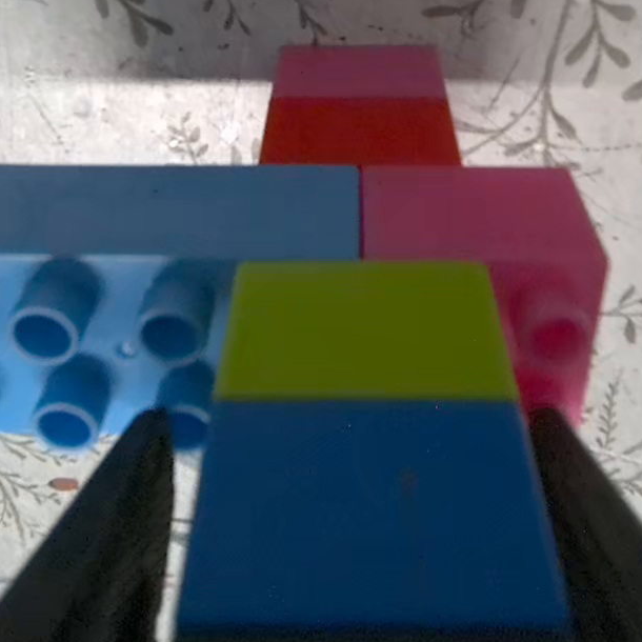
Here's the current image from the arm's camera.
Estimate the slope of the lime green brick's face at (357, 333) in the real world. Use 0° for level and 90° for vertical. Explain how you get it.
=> Normal (right, down, forward): [0.01, -0.67, -0.74]
Up: [-0.04, 0.71, -0.70]
Result: 88 degrees
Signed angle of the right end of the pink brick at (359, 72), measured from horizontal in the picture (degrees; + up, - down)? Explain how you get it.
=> Ends: right (445, 71); left (272, 74)
Result: 1
